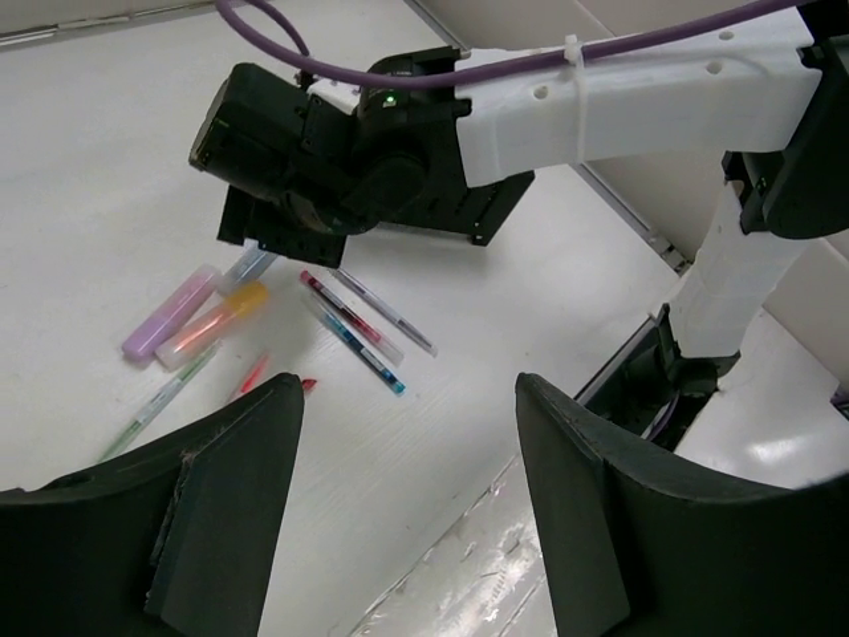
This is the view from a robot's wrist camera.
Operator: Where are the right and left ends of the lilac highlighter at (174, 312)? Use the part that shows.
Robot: (217, 269) and (128, 358)
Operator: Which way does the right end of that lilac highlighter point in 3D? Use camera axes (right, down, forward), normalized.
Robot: [0.38, -0.68, 0.63]
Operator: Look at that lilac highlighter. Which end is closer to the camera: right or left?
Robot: left
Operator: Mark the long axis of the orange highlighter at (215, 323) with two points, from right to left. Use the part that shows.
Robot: (265, 287) and (161, 362)
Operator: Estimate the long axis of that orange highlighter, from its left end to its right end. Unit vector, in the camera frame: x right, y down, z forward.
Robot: [0.65, -0.60, 0.47]
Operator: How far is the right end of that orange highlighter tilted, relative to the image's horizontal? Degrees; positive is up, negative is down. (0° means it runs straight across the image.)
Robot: 36
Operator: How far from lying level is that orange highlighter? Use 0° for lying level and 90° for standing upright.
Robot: 5 degrees
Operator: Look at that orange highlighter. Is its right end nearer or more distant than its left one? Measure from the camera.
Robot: more distant
